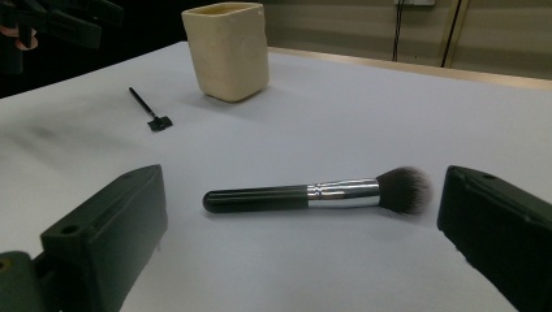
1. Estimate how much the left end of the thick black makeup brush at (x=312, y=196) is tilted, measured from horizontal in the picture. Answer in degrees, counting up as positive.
-3
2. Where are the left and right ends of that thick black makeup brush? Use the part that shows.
(x=203, y=203) and (x=431, y=189)
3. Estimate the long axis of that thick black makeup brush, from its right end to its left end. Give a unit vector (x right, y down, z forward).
[-0.99, 0.07, 0.10]
